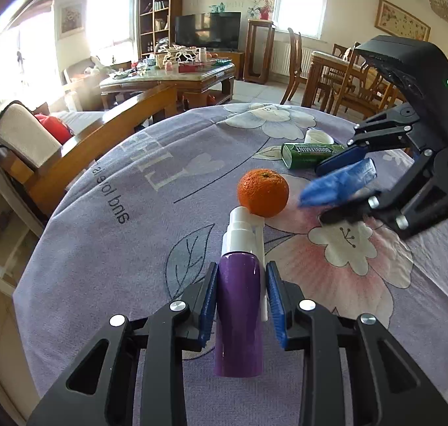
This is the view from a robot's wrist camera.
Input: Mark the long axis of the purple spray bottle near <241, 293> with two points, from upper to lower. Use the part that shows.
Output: <245, 207> and <238, 377>
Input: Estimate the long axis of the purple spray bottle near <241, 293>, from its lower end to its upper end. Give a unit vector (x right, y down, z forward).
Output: (0.10, -0.76, 0.64)
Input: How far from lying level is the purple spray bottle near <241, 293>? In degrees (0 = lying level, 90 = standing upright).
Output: 1 degree
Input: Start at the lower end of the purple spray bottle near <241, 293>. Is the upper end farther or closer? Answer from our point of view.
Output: farther
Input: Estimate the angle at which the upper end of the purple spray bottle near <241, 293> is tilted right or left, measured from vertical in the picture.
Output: 3 degrees right
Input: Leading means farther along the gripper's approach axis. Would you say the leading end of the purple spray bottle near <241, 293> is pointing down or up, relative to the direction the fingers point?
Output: up
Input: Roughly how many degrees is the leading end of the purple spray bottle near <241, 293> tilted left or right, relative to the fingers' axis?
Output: 3 degrees right
